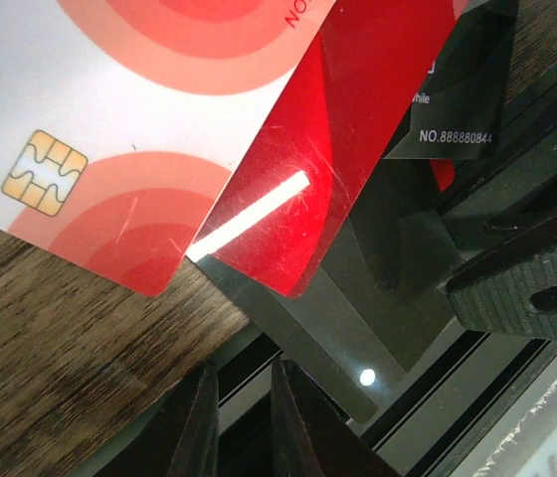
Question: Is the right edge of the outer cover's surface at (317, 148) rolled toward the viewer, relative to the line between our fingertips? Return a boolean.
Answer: false

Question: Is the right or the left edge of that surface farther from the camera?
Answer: right

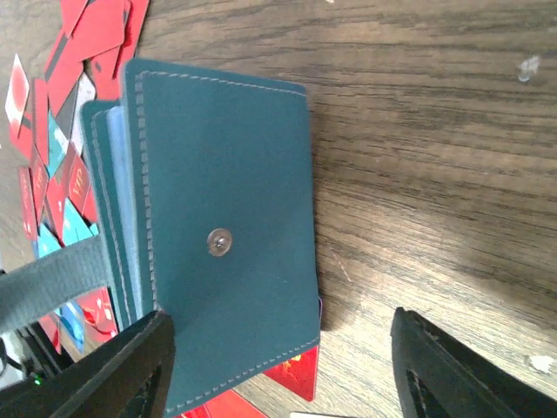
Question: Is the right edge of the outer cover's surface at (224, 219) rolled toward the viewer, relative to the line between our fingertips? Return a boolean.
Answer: false

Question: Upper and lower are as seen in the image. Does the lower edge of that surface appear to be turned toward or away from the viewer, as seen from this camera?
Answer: away

